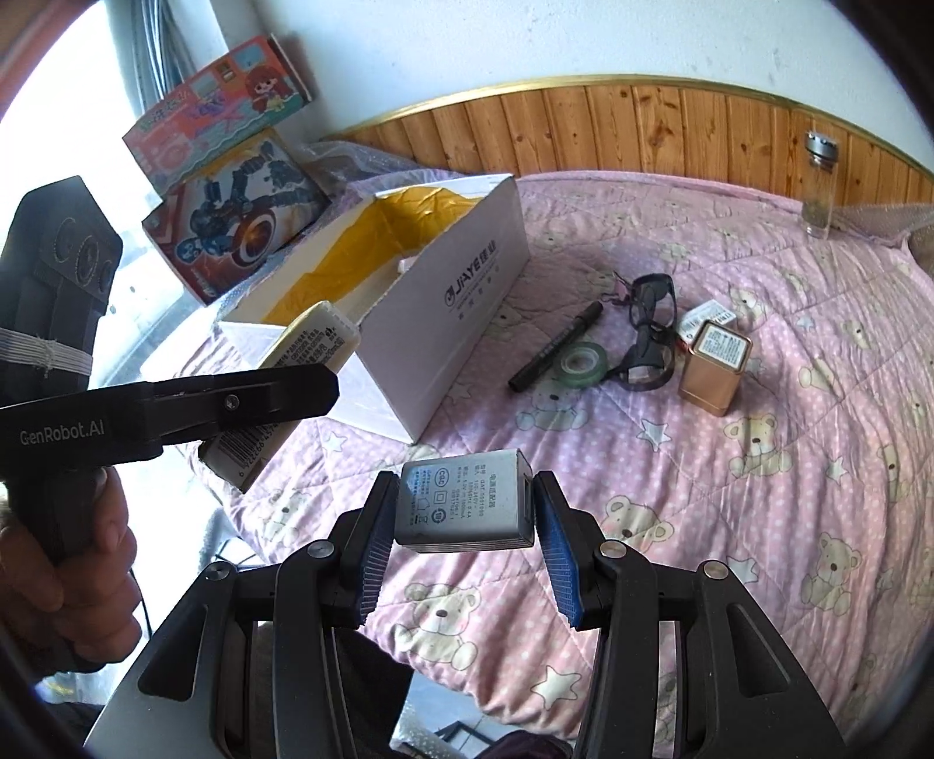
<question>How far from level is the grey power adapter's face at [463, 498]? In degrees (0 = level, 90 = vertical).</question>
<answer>6°.</answer>
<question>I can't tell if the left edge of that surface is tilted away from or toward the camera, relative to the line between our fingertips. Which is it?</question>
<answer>Away.</answer>
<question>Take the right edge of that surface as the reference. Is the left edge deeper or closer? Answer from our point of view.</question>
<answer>Deeper.</answer>
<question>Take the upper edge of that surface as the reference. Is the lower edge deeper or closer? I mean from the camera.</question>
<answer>Closer.</answer>
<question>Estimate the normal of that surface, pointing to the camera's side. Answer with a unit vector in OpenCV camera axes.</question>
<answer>[-0.28, -0.59, -0.75]</answer>
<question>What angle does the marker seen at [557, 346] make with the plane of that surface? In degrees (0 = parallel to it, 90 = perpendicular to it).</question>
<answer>4°.</answer>
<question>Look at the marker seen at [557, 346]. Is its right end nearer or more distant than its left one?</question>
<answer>More distant.</answer>
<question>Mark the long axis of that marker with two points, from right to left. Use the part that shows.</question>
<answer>[601, 303] and [512, 389]</answer>
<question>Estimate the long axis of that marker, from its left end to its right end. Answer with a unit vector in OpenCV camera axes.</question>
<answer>[0.71, -0.63, 0.31]</answer>
